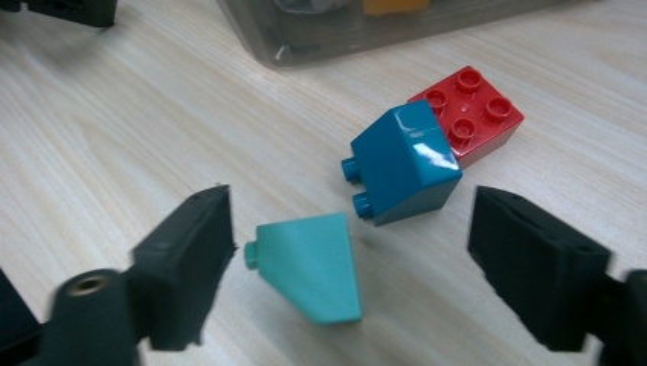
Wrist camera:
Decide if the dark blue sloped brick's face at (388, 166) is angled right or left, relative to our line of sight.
Left.
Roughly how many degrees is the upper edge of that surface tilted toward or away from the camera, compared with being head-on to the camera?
7 degrees away from the camera.
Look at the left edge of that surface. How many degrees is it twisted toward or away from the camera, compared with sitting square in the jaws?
50 degrees away from the camera.
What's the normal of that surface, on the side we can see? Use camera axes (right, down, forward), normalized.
[-0.76, -0.06, -0.65]
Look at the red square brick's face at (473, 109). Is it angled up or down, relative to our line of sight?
Up.
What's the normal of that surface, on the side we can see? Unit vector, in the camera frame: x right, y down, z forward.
[-0.08, -0.37, -0.93]
